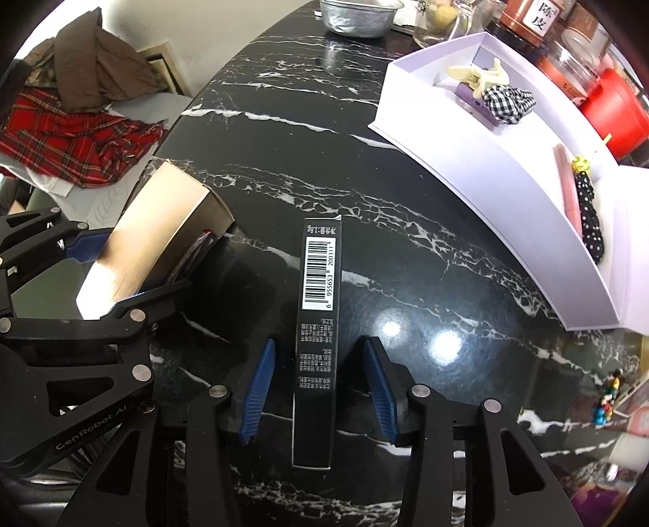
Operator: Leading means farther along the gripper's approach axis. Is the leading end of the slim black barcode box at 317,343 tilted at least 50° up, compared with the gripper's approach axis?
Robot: yes
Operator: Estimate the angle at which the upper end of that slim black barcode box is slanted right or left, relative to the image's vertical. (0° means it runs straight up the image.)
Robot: 2° right
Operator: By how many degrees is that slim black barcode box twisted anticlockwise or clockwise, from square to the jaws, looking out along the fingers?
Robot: 2° clockwise
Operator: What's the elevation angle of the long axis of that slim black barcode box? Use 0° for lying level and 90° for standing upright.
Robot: 1°
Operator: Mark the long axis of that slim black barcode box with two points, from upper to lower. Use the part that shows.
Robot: 322,215 and 312,468
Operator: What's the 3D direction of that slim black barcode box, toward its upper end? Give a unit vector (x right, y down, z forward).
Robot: [0.04, -0.97, 0.25]
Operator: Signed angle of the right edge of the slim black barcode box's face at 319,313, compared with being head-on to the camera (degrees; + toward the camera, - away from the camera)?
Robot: 1
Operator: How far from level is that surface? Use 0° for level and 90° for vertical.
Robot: 1°
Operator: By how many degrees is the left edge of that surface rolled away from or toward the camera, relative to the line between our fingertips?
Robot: 2° away from the camera
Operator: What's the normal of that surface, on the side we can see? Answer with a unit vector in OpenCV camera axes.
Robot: [0.00, -0.23, -0.97]
